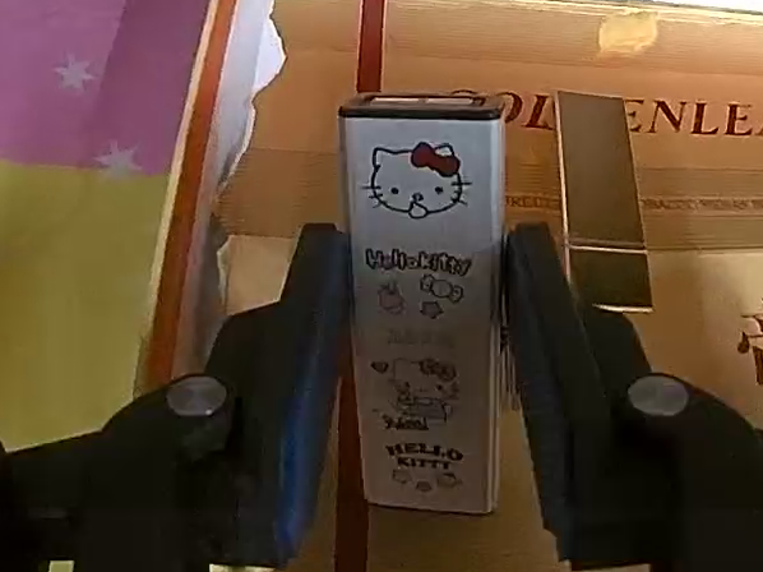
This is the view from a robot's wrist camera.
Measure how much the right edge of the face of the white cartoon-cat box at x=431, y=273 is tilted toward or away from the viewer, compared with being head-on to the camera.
Toward by 7 degrees
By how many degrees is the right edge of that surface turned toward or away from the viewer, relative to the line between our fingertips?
Toward by 8 degrees
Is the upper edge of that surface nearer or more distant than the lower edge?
Nearer
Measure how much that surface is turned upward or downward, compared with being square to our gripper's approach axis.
Up by 9 degrees
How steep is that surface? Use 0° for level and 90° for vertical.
49 degrees
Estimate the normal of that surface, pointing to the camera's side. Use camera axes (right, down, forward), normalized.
(-0.18, 0.41, -0.90)
